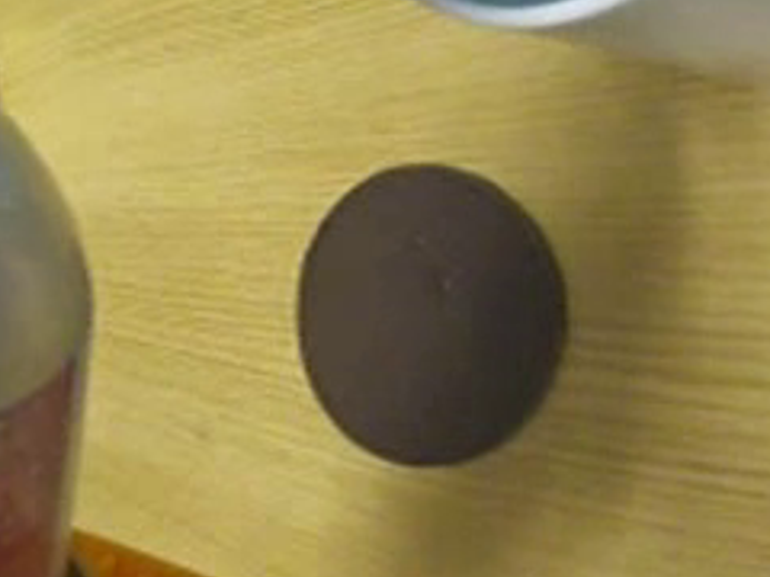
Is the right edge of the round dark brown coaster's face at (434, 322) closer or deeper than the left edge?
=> closer
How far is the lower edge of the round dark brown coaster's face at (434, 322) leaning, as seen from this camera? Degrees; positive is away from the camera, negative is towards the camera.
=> 8
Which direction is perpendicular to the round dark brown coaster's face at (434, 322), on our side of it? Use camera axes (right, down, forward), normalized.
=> [-0.70, 0.07, -0.71]
